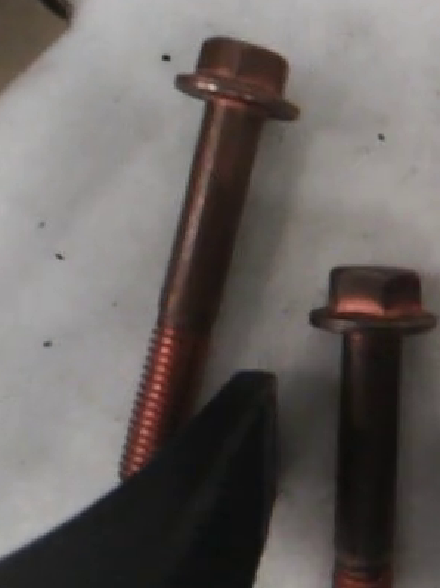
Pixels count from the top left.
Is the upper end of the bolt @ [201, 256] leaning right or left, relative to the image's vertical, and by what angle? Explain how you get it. Ends: upper [249, 43]; lower [148, 481]
Result: 13 degrees right
